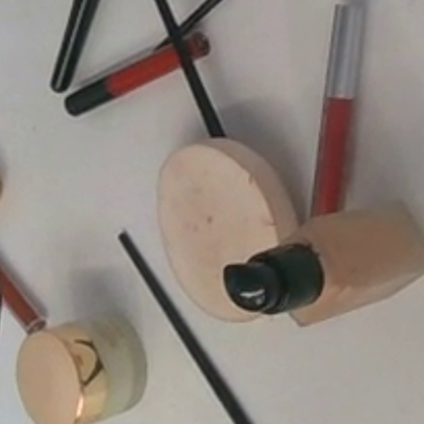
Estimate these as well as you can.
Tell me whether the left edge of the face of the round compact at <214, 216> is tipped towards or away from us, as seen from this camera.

Away from us.

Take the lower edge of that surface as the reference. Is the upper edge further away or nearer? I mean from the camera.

Nearer.

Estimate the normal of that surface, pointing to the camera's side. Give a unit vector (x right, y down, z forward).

[-0.74, 0.27, -0.62]

